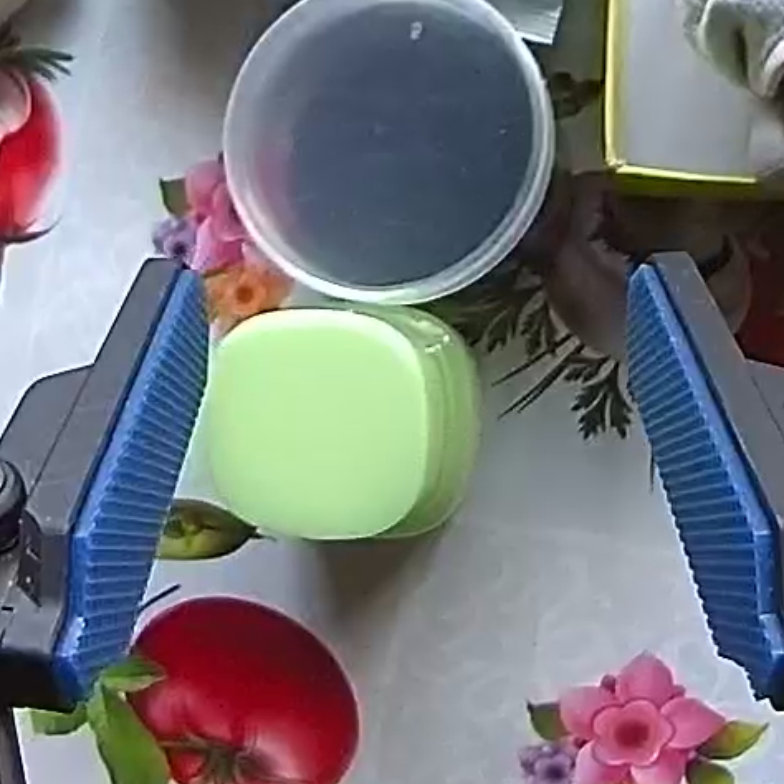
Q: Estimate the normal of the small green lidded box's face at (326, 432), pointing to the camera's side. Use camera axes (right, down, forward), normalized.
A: [-0.25, 0.02, -0.97]
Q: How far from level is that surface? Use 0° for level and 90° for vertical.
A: 1°.
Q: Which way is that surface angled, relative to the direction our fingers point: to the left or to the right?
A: Left.
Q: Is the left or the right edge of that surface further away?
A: Left.
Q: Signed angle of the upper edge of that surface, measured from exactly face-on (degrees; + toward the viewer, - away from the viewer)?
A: 3
